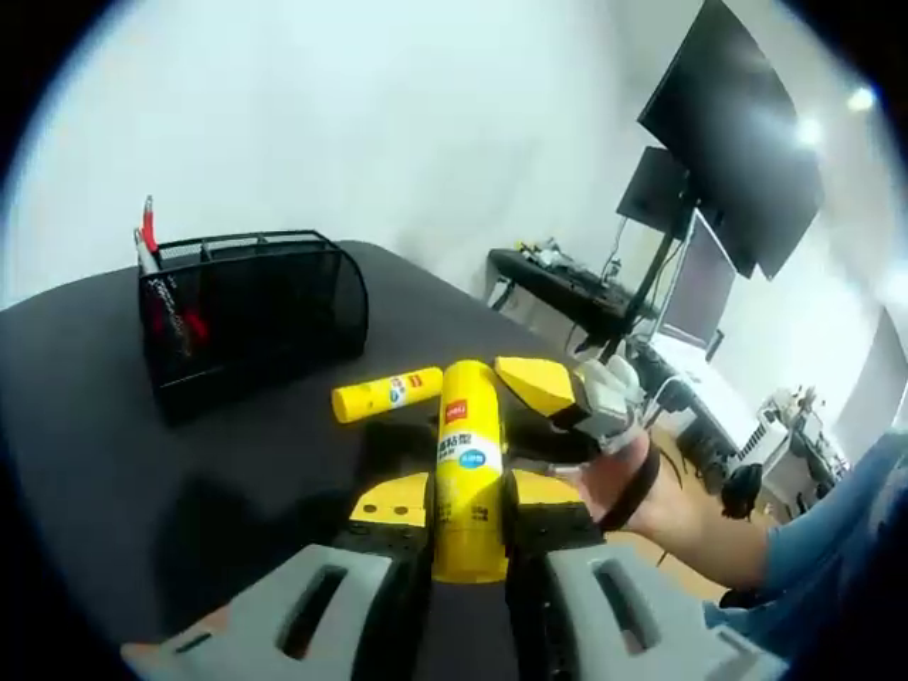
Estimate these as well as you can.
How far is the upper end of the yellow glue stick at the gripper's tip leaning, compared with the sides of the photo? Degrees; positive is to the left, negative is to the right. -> -1
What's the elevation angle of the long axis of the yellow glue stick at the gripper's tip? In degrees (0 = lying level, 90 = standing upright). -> 10 degrees
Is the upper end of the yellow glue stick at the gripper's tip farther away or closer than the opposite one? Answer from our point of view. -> farther away
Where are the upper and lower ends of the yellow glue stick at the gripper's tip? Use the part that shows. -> <471, 361> and <468, 582>
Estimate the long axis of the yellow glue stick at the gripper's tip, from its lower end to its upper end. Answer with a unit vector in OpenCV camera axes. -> (0.04, -0.63, 0.78)
